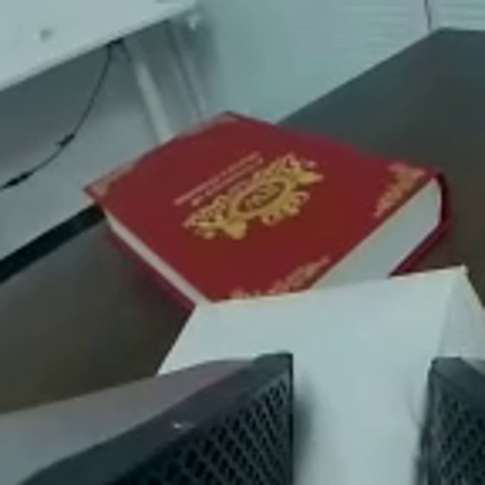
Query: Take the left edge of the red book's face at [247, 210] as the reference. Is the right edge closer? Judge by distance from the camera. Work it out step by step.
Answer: Normal (right, down, forward): x=-0.31, y=-0.76, z=-0.57
Result: Yes.
